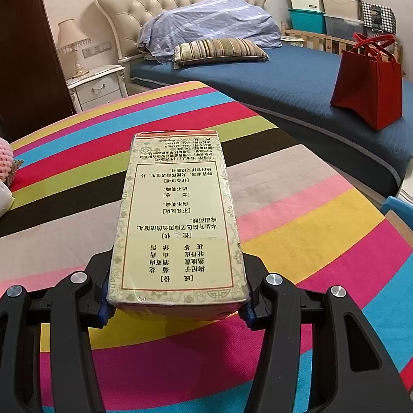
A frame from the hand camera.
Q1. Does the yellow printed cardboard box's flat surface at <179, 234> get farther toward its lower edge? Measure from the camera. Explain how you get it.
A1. Normal (right, down, forward): [0.06, -0.57, -0.82]
Result: No.

